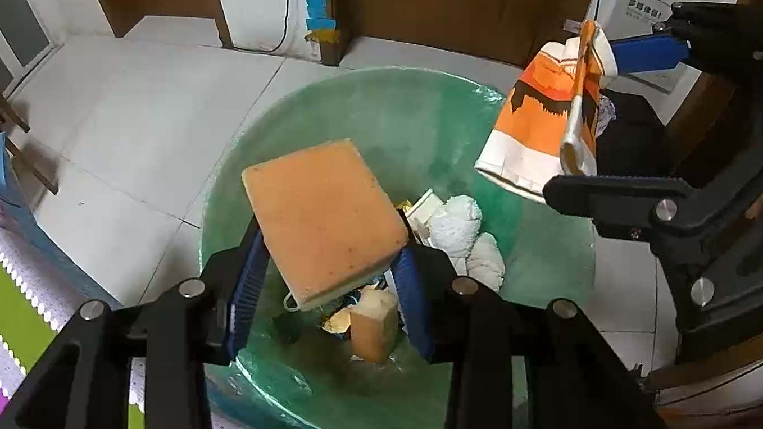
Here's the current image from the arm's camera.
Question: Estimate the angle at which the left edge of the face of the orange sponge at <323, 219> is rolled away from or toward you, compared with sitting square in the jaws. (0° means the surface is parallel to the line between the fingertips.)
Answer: 0°

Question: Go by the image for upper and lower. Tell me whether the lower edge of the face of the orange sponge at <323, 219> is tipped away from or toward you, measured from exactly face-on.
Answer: Toward

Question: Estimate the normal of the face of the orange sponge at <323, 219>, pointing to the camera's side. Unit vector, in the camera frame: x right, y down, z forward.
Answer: [0.14, -0.49, -0.86]

